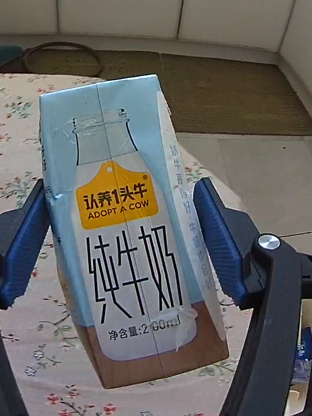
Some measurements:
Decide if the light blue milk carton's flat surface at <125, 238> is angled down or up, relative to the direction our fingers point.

Up.

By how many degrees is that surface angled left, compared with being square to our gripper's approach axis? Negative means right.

3

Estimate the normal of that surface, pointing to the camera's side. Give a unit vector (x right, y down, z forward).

[0.07, -0.09, -0.99]

